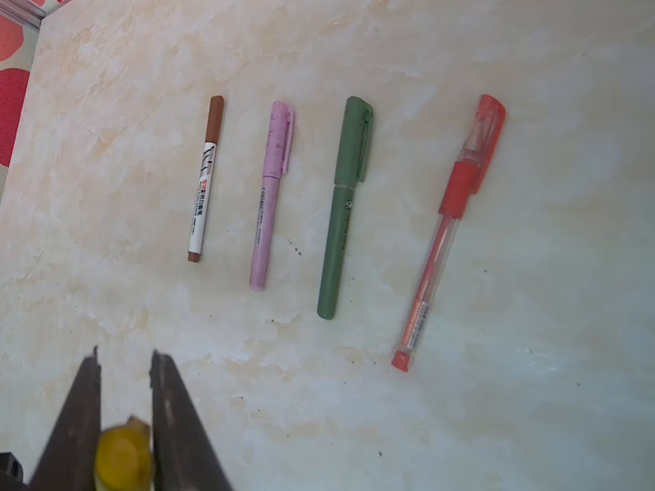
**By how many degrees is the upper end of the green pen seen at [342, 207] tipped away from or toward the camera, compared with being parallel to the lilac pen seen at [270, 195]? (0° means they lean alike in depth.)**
Toward by 1°.

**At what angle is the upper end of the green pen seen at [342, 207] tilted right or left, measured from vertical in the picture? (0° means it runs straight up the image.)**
Right by 10°.

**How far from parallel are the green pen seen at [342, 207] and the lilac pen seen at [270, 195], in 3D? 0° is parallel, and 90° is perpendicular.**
2°.

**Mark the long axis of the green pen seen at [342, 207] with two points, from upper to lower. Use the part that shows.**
[362, 97] and [322, 318]

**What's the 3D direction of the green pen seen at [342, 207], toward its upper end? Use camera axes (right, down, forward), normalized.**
(0.22, -0.98, 0.03)

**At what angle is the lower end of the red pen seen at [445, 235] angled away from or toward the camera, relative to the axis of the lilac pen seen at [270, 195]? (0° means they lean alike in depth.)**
Away by 2°.

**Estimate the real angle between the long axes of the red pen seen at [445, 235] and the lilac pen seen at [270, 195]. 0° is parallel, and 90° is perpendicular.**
12°.

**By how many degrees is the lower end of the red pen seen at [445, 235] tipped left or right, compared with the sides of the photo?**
Left by 20°.

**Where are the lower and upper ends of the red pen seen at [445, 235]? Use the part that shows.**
[398, 368] and [495, 96]

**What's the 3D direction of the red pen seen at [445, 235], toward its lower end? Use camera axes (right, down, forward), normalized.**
(-0.36, 0.93, 0.03)

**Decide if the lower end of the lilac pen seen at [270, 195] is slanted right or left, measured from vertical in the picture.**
Left.

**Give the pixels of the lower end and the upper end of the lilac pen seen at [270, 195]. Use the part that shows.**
[254, 289] and [285, 102]

